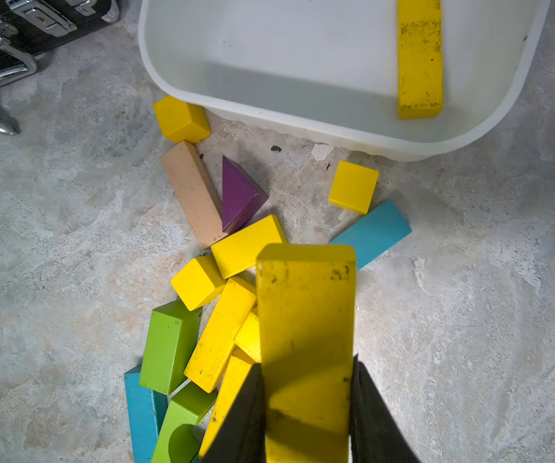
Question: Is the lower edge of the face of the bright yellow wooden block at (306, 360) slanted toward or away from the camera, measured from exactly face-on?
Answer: away

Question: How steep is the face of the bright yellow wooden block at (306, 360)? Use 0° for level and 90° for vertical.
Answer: 13°

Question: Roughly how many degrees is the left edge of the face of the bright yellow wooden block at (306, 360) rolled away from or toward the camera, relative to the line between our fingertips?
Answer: away by 3°

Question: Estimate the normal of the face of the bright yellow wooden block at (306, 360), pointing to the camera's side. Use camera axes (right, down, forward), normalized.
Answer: x=-0.15, y=0.18, z=-0.97

